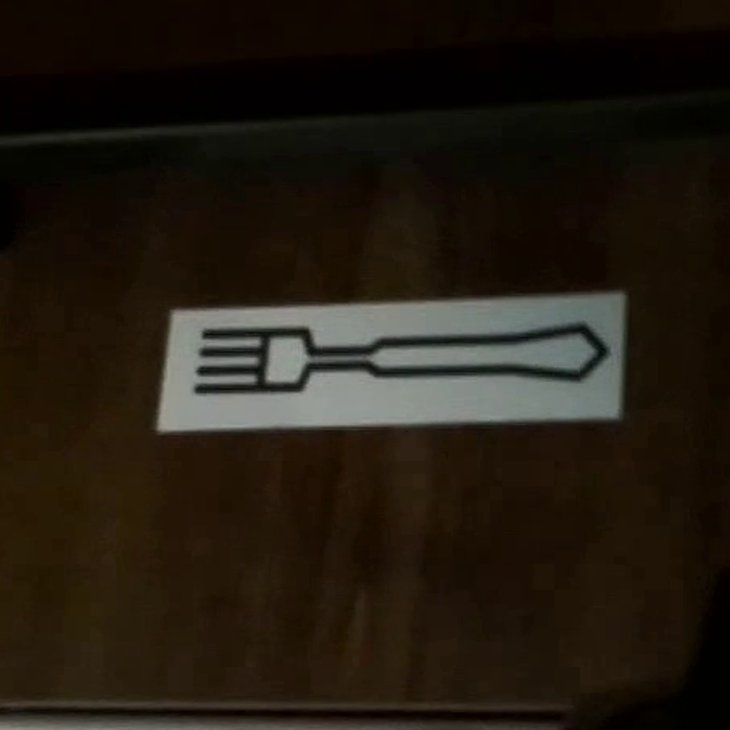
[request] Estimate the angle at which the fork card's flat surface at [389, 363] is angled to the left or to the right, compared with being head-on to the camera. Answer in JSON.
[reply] {"direction": "left", "degrees": 30}
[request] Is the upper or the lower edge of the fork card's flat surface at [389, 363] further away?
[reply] Upper
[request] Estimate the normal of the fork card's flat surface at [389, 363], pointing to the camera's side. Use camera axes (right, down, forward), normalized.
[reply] x=-0.50, y=-0.24, z=-0.83
